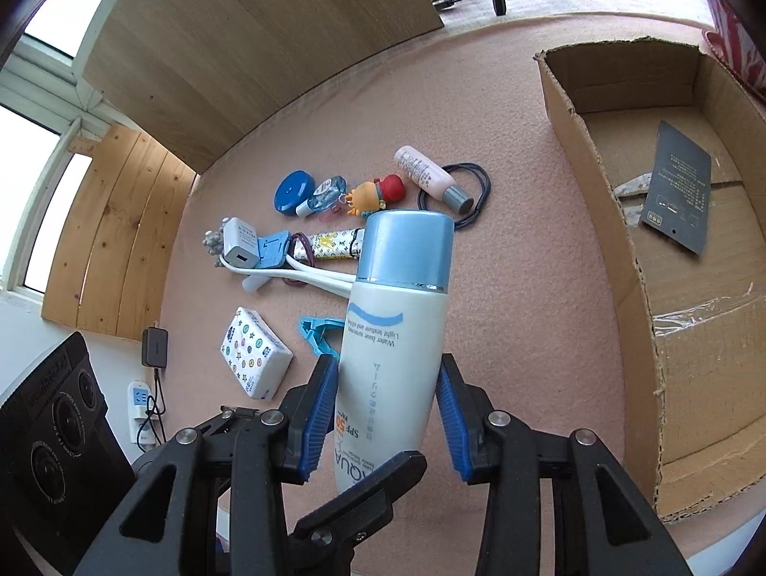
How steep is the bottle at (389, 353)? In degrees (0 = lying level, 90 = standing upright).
13 degrees
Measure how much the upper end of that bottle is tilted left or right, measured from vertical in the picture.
11 degrees right
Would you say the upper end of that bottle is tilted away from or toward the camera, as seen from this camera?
Toward the camera
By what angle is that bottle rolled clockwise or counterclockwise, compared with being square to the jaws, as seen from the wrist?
10 degrees clockwise
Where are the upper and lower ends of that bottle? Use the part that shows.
(416, 208) and (359, 496)
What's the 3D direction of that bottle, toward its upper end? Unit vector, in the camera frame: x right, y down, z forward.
x=0.18, y=-0.98, z=-0.09
